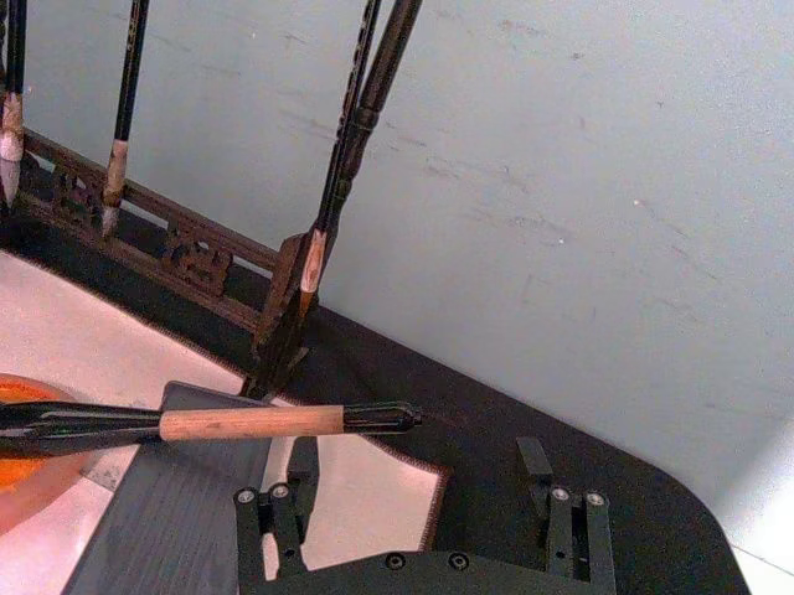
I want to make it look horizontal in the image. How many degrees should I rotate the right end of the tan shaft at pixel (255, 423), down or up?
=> turn it 2° down
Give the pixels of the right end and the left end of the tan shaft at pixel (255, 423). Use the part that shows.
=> (343, 419) and (159, 427)
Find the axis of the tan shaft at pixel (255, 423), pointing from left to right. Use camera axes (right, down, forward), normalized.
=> (1.00, -0.06, -0.06)
